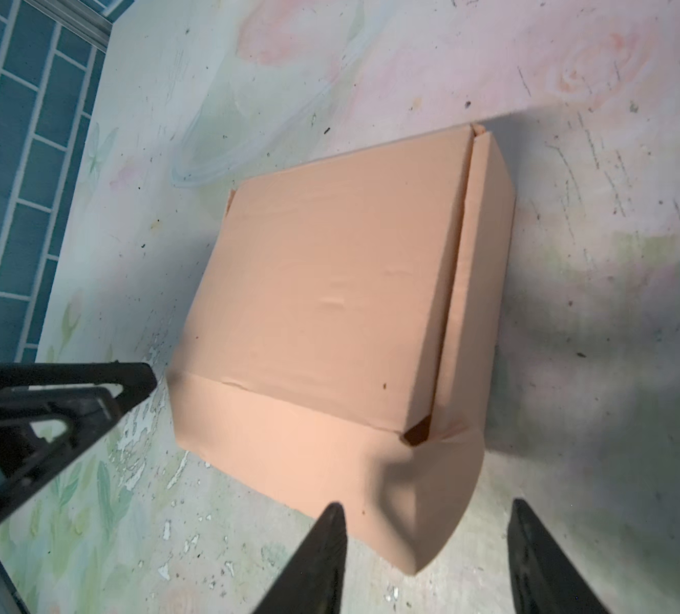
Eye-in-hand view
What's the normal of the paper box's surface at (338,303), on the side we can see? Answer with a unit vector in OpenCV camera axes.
x=-0.65, y=-0.34, z=-0.67

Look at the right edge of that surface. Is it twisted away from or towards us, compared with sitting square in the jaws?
towards

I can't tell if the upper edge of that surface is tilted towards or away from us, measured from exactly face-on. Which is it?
away

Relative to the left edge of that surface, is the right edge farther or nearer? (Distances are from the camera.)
nearer

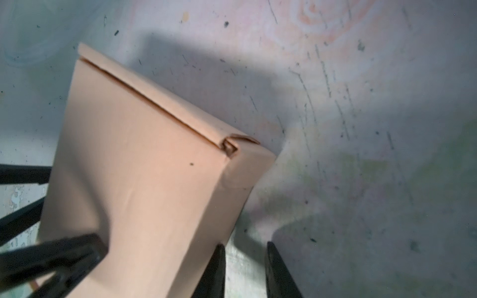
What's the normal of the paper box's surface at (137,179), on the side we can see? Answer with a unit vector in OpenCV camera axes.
x=-0.38, y=-0.03, z=-0.93

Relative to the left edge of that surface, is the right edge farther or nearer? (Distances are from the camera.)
nearer

